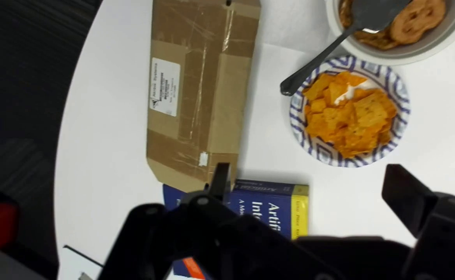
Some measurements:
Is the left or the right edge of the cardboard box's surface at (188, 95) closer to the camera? Right
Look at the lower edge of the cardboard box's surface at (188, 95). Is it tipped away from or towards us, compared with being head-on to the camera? Away
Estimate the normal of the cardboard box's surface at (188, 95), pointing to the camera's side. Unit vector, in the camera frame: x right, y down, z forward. x=-0.51, y=0.25, z=-0.82
